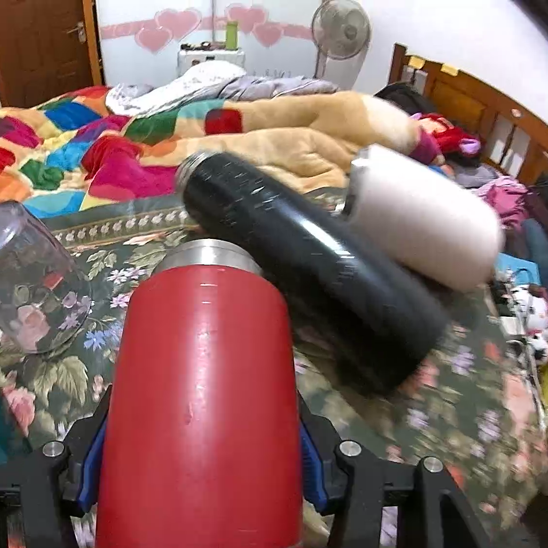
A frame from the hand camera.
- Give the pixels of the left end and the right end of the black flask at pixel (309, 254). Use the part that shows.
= (183, 161) and (421, 363)
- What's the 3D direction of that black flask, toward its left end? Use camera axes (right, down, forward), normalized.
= [-0.69, -0.63, 0.36]
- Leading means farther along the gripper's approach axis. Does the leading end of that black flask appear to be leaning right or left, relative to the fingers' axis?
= Left.
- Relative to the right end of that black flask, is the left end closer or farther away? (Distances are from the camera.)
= Farther away.
